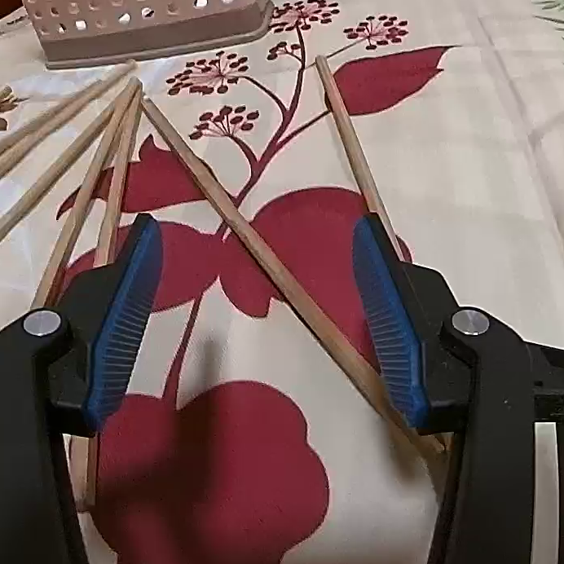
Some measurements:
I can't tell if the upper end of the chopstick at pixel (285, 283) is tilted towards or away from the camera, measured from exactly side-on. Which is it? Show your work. Ends: upper (145, 98); lower (434, 457)
Axis, lower to upper (right, down, forward): (-0.51, -0.66, 0.55)
Result: Away from the camera
